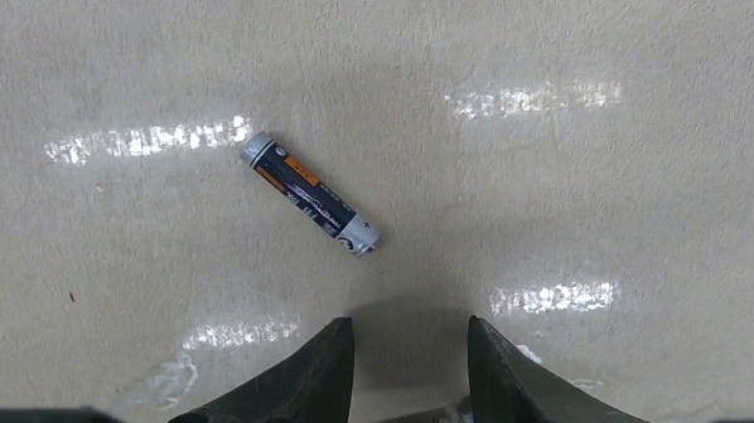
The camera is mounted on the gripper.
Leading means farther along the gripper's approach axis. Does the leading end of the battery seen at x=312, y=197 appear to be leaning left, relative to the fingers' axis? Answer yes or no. Yes.
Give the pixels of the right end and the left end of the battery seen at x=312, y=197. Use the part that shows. x=372, y=249 and x=248, y=141
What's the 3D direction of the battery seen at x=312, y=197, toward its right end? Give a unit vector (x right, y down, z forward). x=0.74, y=0.66, z=0.08
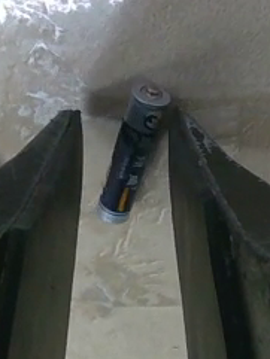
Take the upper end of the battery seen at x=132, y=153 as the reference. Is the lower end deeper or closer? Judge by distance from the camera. Deeper.
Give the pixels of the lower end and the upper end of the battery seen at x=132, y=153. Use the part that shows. x=108, y=222 and x=156, y=86
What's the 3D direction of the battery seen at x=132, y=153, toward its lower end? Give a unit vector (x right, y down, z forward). x=-0.27, y=0.74, z=0.61
